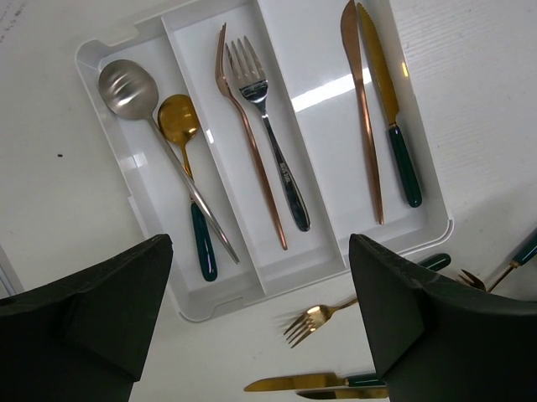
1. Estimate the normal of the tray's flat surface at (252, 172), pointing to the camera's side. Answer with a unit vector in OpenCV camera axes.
(0.02, 0.15, -0.99)
